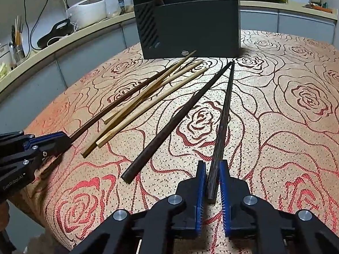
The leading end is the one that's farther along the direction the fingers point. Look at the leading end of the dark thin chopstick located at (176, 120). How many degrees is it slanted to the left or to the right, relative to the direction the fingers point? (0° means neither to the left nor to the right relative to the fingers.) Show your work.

Ends: upper (231, 61); lower (124, 181)
Axis, lower to upper (right, down, forward): x=0.55, y=-0.62, z=0.56
Fingers: x=0.23, y=-0.28, z=0.93
Result: 26 degrees right.

